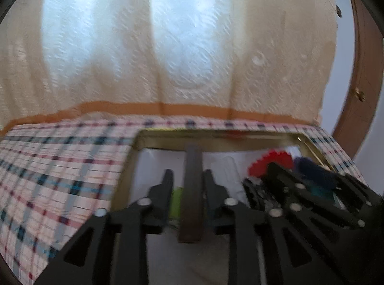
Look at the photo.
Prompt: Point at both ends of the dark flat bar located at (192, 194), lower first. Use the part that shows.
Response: (191, 243) and (193, 144)

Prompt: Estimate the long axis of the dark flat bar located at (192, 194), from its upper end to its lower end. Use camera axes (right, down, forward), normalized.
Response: x=-0.02, y=0.64, z=-0.77

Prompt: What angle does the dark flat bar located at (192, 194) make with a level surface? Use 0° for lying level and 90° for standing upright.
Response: 0°

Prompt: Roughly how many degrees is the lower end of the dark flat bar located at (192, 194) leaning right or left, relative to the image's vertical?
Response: left by 2°

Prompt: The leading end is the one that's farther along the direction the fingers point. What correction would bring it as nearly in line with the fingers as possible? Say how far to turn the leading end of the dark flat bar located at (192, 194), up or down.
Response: turn it down by 22°

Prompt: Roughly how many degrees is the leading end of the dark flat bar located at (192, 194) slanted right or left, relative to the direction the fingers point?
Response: right by 3°

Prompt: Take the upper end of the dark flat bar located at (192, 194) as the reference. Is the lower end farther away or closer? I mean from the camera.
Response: closer

